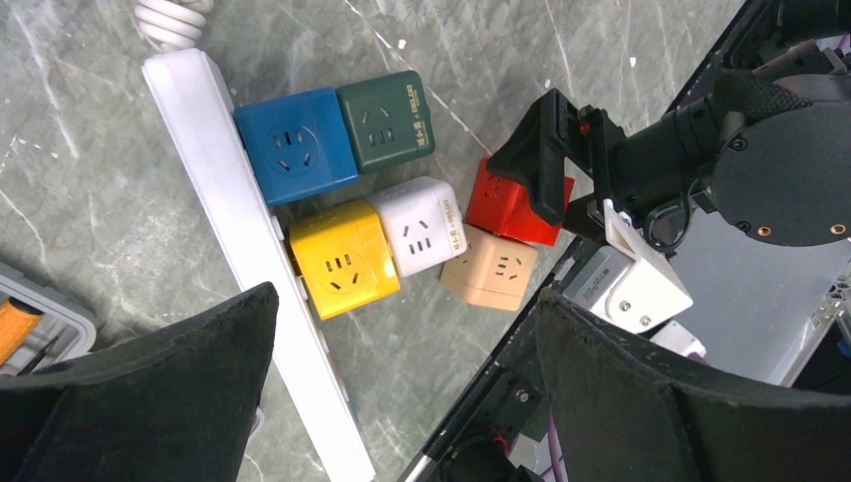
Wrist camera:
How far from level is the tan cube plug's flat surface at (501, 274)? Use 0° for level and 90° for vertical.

3 degrees

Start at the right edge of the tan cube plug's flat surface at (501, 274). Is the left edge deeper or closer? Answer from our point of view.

Closer

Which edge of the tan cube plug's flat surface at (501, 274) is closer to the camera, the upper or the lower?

Upper

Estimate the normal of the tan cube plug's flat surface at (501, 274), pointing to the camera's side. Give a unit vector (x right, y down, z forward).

x=0.39, y=0.27, z=-0.88

